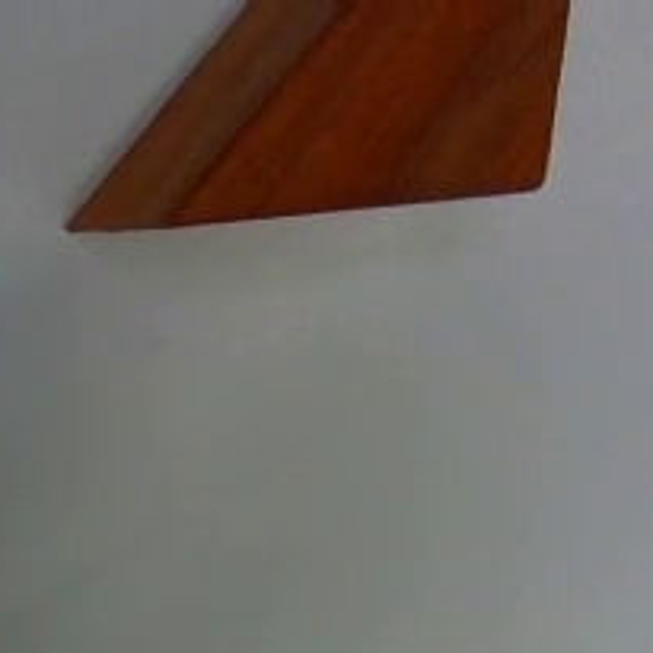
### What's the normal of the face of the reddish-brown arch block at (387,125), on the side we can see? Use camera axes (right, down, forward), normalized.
x=0.49, y=0.13, z=-0.86

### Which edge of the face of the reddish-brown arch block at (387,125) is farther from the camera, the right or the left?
right

